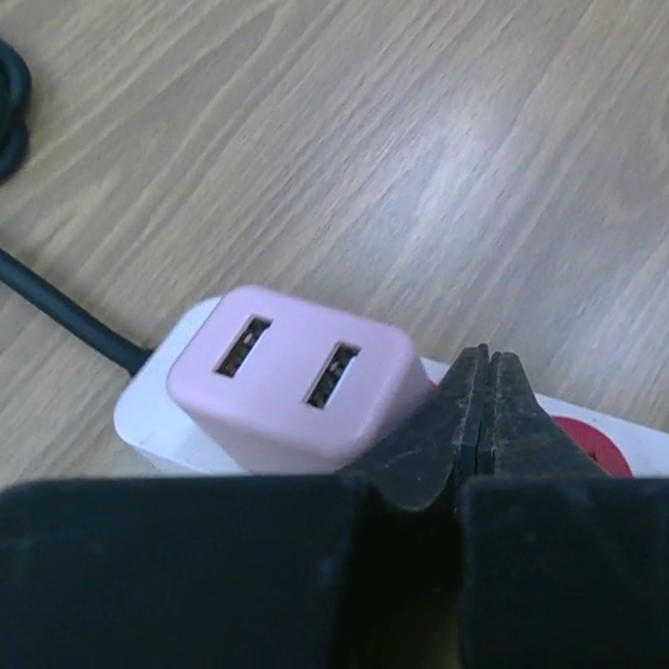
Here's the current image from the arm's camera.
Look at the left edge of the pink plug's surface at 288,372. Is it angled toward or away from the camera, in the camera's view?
away
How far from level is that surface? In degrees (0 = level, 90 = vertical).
29°
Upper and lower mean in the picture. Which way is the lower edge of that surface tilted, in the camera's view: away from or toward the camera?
toward
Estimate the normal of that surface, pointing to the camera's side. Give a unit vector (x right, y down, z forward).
(-0.26, -0.47, -0.84)
